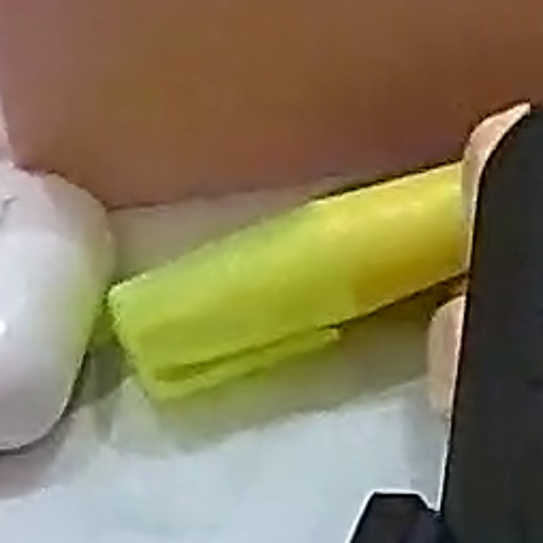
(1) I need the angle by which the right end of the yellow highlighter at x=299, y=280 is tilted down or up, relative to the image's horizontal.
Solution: 23 degrees up
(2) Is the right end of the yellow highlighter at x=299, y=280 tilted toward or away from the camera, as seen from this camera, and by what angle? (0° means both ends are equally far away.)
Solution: 13 degrees away from the camera
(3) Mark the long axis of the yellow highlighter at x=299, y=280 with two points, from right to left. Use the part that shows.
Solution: x=478, y=203 and x=121, y=358
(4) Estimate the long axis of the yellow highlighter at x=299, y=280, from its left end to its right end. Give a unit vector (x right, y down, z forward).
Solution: [0.90, -0.38, 0.21]
